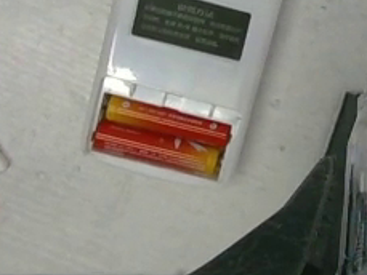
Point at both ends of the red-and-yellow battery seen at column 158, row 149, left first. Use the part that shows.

column 94, row 134 and column 219, row 163

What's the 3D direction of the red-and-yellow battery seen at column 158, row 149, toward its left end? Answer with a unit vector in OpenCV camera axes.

(-0.97, -0.25, 0.07)

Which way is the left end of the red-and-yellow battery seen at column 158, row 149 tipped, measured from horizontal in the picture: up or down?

Up

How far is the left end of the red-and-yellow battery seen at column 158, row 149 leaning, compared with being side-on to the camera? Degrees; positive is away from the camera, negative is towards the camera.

6

